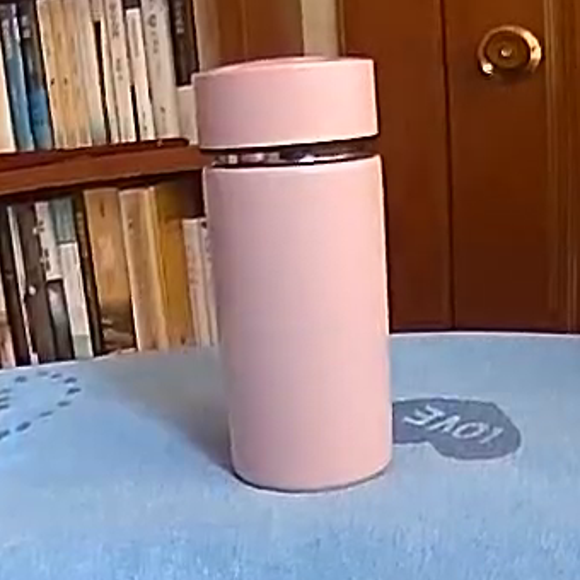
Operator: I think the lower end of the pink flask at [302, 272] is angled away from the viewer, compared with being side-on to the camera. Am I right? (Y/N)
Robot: Y
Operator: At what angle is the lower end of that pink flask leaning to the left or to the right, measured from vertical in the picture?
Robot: 4° right
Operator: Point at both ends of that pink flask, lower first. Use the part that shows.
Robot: [316, 490] and [287, 58]
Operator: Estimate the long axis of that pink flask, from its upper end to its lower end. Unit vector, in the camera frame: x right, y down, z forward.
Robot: [0.07, 0.98, 0.21]
